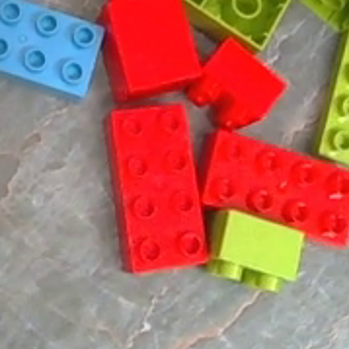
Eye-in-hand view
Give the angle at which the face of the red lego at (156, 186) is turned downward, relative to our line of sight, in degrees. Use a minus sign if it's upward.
-5
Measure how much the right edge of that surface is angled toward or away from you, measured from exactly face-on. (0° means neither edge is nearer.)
13° away
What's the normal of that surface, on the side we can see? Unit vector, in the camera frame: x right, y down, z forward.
(0.24, -0.09, -0.97)
